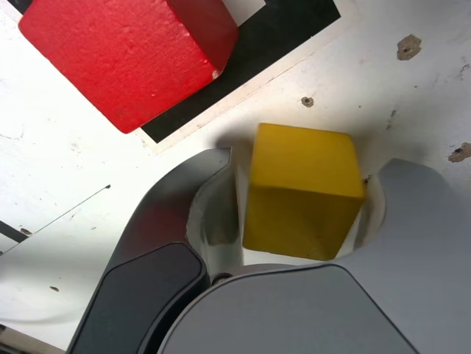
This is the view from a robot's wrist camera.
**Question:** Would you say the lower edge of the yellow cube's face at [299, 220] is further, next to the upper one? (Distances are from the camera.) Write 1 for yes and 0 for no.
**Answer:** 1

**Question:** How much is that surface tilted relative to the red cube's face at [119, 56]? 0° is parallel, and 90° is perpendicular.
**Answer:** 5 degrees.

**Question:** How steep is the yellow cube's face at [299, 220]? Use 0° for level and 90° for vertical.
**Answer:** 5 degrees.

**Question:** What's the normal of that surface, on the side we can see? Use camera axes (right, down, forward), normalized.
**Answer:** (-0.17, 0.60, -0.78)

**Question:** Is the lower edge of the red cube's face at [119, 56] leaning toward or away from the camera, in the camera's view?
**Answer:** Away.

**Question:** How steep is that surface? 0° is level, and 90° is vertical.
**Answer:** 1 degree.

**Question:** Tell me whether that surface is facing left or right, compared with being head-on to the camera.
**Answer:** Left.

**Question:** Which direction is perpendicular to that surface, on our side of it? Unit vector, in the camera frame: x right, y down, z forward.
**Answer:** (-0.14, 0.67, -0.73)

